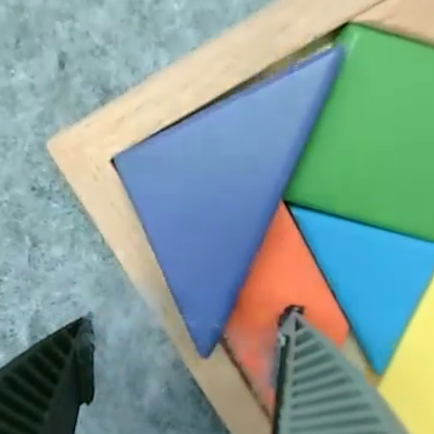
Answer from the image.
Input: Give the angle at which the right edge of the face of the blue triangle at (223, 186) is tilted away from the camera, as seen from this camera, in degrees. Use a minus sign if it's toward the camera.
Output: 4
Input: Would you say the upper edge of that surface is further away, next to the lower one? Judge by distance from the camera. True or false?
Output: False
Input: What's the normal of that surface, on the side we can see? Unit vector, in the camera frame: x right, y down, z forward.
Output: [0.06, 0.26, -0.96]
